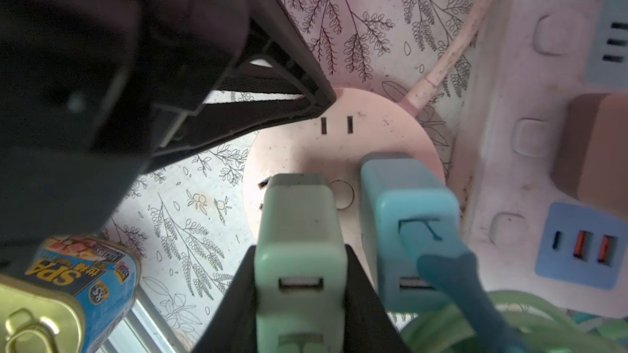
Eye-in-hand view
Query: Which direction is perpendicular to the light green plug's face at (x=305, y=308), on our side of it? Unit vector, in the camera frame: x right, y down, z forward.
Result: (0.04, 0.37, -0.93)
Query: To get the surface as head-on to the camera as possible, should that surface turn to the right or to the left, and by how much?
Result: turn it left by 1 degree
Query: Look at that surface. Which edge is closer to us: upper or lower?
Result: upper
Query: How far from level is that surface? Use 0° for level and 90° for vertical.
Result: 8 degrees
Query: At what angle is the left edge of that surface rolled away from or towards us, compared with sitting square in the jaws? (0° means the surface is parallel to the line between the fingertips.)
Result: away by 1 degree
